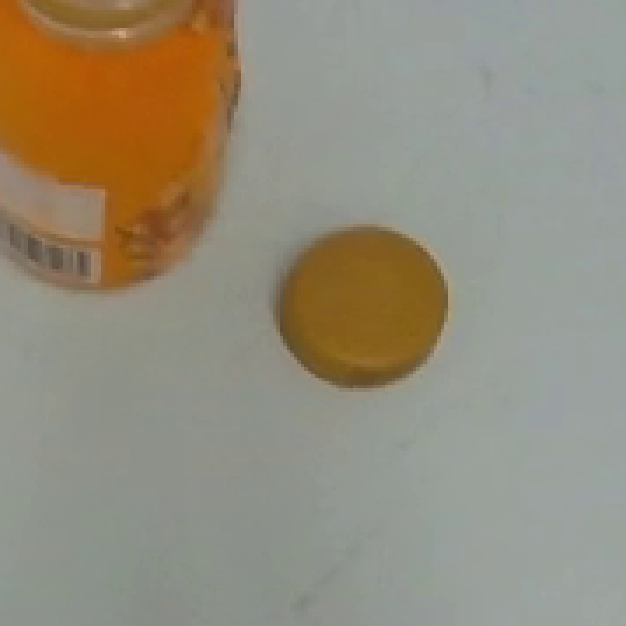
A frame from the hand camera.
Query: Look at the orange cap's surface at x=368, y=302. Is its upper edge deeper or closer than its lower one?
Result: Deeper
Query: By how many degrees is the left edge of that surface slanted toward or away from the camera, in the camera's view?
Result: Toward by 7°
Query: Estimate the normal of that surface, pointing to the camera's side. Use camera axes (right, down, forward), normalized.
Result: (0.08, -0.39, -0.92)
